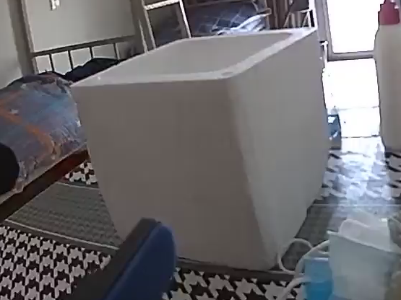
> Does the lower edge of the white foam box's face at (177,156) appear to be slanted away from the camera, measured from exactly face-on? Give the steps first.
Normal (right, down, forward): (-0.54, 0.40, -0.74)
Result: yes
